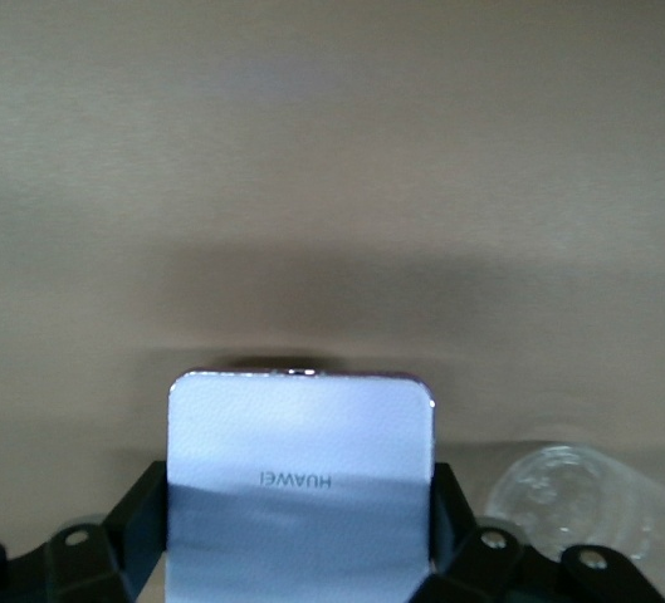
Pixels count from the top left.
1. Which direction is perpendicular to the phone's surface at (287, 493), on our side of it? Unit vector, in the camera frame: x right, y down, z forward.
(-0.05, -0.07, -1.00)
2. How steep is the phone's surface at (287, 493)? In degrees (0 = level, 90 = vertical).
18°.
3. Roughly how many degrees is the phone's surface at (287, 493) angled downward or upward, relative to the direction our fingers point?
Up by 11°.
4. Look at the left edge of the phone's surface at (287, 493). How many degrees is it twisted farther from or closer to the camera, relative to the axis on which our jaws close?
Farther by 3°.
